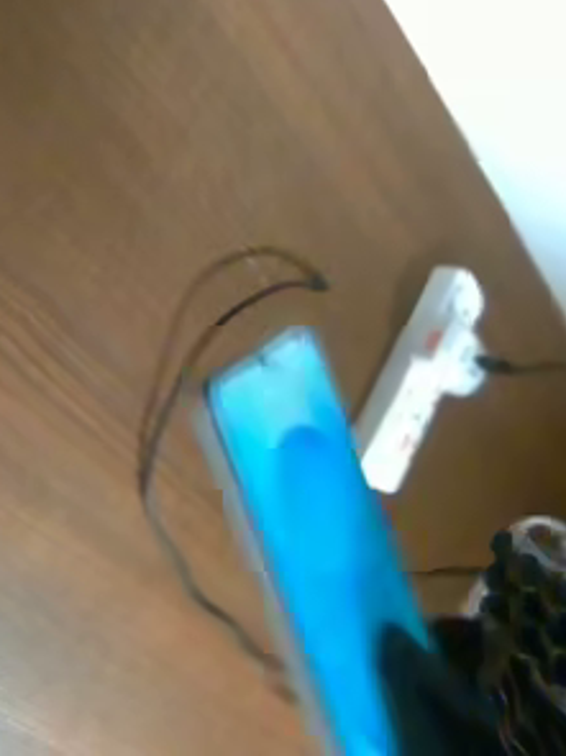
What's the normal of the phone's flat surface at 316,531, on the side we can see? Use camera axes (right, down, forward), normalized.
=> (0.74, -0.18, -0.65)
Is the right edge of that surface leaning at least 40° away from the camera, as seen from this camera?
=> Yes.
